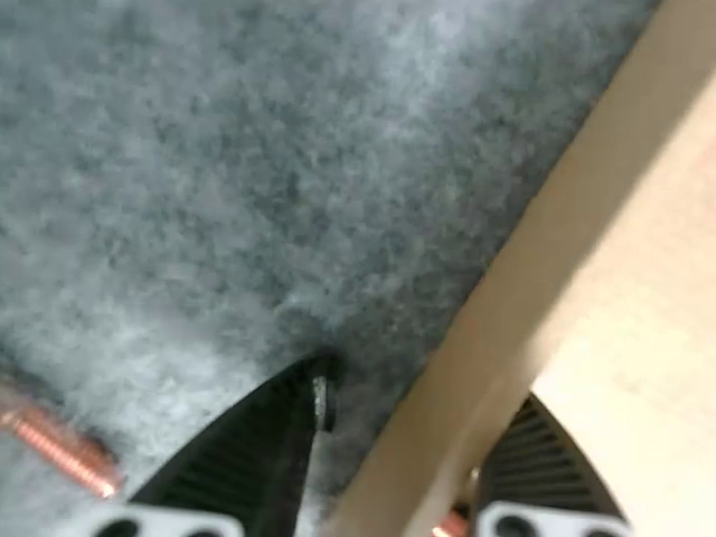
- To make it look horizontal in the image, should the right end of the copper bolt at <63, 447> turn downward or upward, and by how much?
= Turn it upward by 34 deg.
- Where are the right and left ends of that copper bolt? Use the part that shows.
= <121, 486> and <3, 406>
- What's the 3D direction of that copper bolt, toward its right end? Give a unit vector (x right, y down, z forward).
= x=0.67, y=0.68, z=0.31
